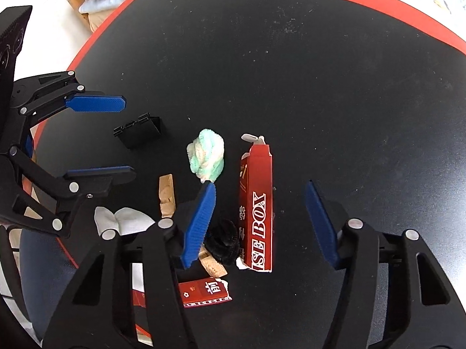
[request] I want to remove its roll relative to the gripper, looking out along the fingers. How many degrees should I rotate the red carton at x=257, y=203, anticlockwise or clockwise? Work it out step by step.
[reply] Ends: upper x=257, y=134; lower x=257, y=272
Axis, lower to upper (right, down, forward): (0.03, -0.99, 0.17)
Fingers: (0.12, -0.44, 0.89)
Result: 0°
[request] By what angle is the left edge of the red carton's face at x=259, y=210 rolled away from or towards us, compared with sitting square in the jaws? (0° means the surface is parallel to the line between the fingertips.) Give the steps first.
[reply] Normal (right, down, forward): (-0.14, -0.17, -0.98)
Line between the fingertips: (0.99, 0.01, -0.12)
Result: away by 1°
